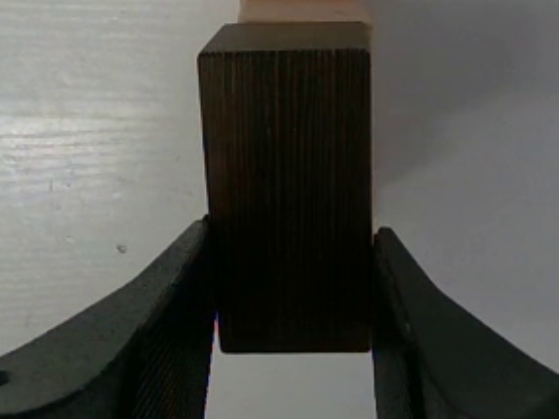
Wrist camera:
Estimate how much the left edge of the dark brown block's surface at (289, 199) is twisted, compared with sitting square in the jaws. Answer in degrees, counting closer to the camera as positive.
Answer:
-1
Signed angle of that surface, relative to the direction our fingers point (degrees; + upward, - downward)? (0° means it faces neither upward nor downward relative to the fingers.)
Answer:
34
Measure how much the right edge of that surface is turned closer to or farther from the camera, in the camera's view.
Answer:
Closer to the camera by 4°
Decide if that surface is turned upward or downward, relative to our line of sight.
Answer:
Downward
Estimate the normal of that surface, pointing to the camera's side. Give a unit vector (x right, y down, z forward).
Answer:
(-0.08, 0.36, -0.93)
